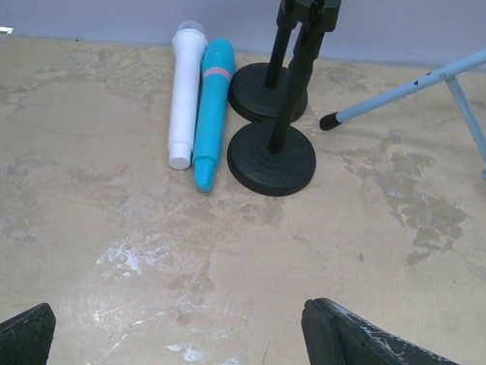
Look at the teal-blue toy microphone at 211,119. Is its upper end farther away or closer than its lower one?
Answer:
Farther away
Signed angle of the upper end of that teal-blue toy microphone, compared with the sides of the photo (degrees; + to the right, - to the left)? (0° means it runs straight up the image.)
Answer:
7
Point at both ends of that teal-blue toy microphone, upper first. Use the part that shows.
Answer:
221,39 and 201,192
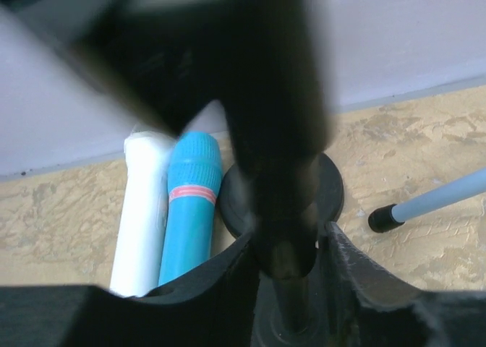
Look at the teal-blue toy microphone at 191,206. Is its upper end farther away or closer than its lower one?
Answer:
Farther away
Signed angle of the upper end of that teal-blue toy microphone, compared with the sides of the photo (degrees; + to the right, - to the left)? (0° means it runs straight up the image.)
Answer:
7
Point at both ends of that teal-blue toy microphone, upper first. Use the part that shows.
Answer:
199,132 and 182,285
